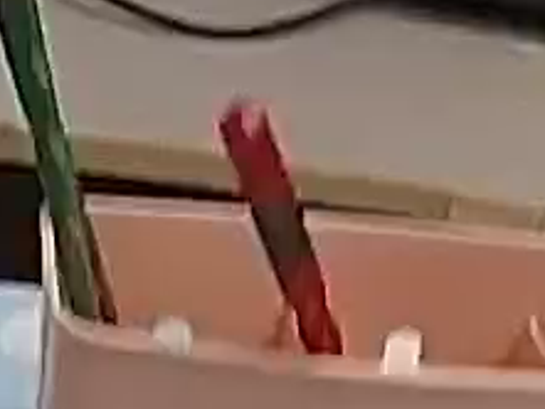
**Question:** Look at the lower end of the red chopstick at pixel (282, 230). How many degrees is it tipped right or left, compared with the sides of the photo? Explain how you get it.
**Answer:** Ends: lower (327, 358); upper (236, 102)
Result: Right by 20°

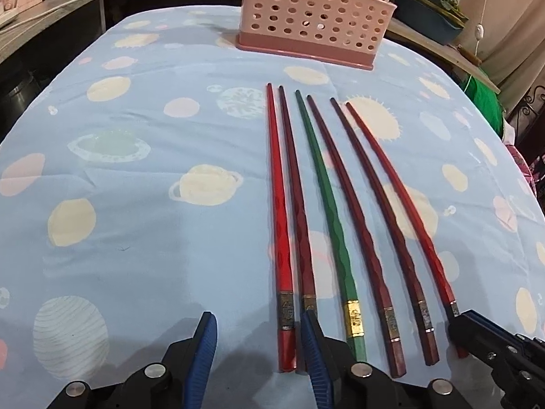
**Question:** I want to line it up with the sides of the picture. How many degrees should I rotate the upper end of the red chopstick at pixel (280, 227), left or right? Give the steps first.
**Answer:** Ends: upper (268, 83); lower (288, 371)
Result: Turn it right by 4°

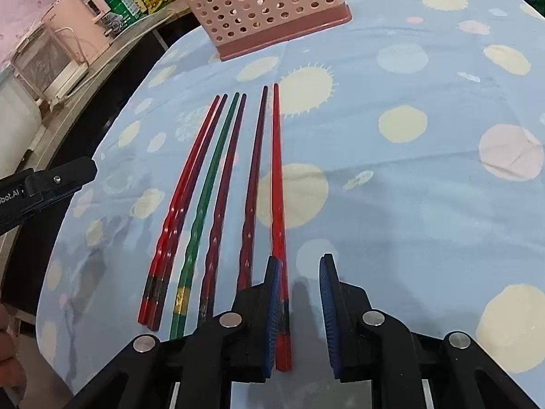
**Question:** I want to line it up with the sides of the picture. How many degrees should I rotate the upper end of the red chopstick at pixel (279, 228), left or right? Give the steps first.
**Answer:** Ends: upper (274, 83); lower (287, 371)
Result: Turn it right by 3°

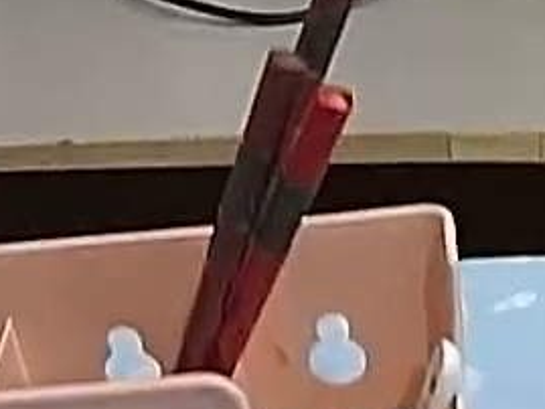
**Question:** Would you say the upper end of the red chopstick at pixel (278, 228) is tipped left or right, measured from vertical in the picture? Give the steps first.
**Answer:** Ends: upper (336, 85); lower (220, 371)
Result: Right

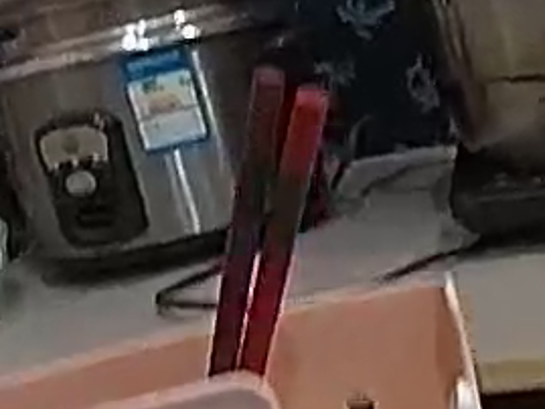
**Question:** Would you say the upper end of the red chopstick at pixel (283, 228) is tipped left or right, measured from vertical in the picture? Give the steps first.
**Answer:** Ends: upper (316, 85); lower (252, 373)
Result: Right

